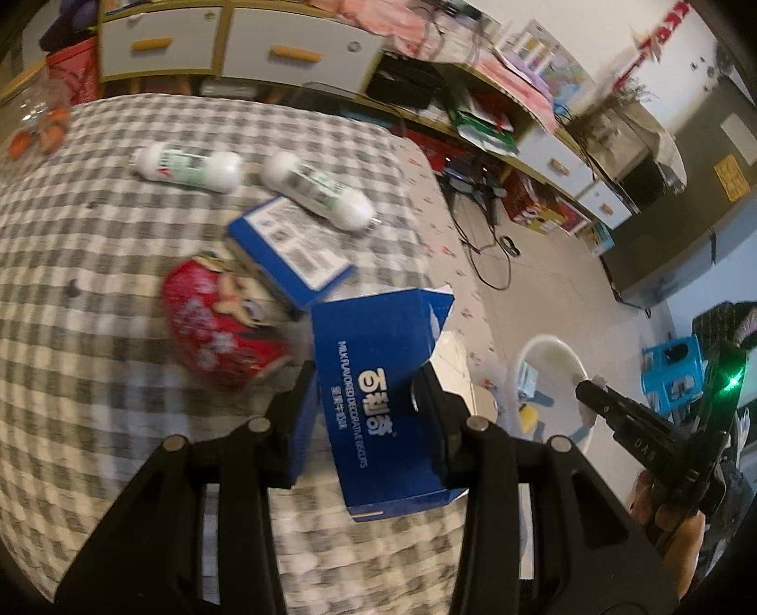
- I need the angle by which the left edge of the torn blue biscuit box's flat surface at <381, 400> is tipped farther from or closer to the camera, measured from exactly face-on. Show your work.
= Normal (right, down, forward): (0.04, -0.23, -0.97)
Result: closer by 3°
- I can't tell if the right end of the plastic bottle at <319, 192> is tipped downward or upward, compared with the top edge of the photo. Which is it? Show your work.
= Ends: right <374, 225>; left <264, 162>
Result: down
